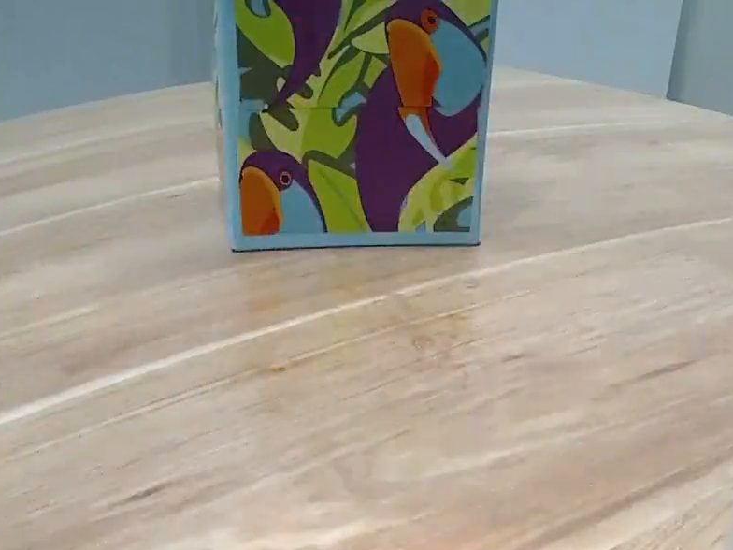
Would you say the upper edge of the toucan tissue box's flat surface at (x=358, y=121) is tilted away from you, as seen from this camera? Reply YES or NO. NO
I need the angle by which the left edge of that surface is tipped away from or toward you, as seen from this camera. toward me by 7 degrees
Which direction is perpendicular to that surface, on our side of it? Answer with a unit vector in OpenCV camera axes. x=0.13, y=0.31, z=-0.94
